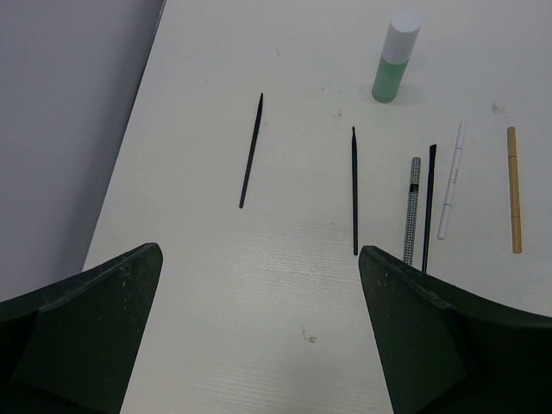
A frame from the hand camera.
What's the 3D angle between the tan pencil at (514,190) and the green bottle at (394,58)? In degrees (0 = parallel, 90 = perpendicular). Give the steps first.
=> Ends: lower (517,253); upper (510,126)
Axis, upper to lower (right, down, forward): [-0.15, 0.95, -0.29]
Other ends: upper (408,10); lower (381,102)
Other axis, lower to upper: [-0.10, -0.33, -0.94]
Result: 89 degrees
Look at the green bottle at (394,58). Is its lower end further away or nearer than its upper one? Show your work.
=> Ends: lower (381,102); upper (408,10)
Axis, upper to lower (right, down, forward): [0.10, 0.33, 0.94]
Result: further away
